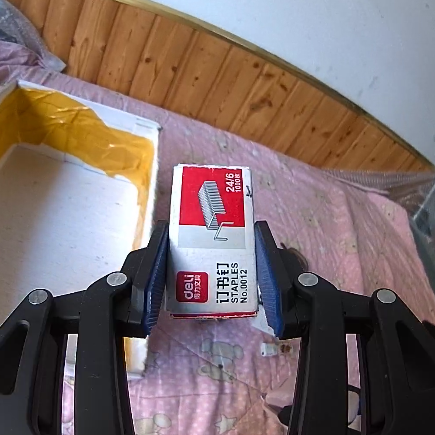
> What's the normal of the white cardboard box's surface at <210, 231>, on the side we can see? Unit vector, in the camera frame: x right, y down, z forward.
(0.10, -0.34, -0.93)
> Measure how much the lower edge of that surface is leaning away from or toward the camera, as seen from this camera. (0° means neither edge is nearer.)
toward the camera by 17 deg
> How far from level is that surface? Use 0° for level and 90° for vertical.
29 deg
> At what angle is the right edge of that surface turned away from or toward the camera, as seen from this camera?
away from the camera by 4 deg
